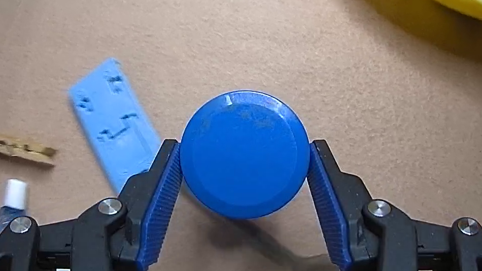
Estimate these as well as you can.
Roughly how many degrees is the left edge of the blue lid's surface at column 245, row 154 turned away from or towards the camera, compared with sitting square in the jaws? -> 3 deg away from the camera.
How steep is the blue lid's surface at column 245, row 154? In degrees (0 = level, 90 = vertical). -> 11 deg.
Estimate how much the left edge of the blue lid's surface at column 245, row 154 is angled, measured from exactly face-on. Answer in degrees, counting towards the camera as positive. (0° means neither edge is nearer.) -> -3
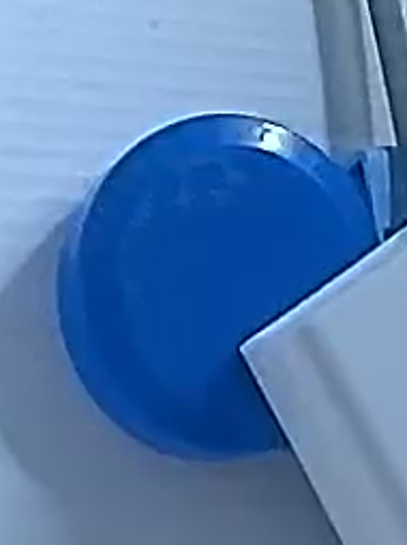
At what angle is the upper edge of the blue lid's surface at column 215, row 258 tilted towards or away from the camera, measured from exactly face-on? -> 17 deg away from the camera.
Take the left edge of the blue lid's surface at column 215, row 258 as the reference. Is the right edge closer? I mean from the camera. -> No.
